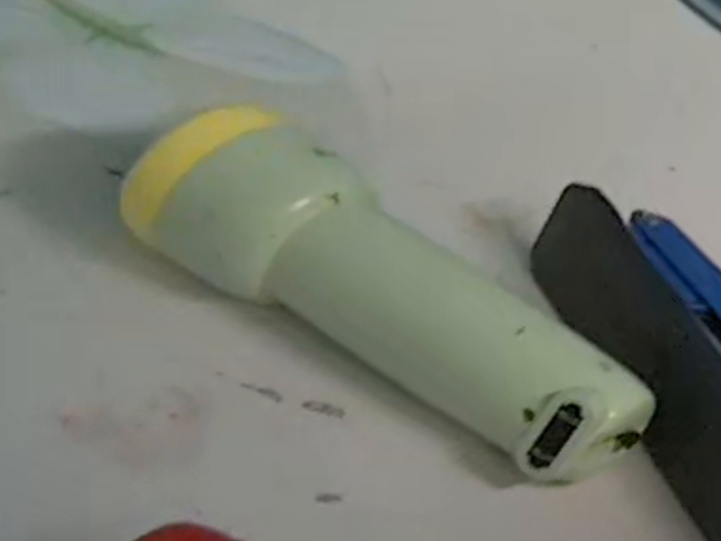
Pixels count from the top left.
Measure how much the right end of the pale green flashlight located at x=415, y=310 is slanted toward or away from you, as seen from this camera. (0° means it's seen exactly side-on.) Toward me by 23 degrees.
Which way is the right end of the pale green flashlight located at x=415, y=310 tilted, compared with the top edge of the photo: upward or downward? Downward.
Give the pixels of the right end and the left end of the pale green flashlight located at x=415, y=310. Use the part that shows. x=626, y=451 and x=158, y=139
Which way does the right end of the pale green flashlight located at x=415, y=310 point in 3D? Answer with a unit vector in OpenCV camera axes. x=0.69, y=0.59, z=-0.42
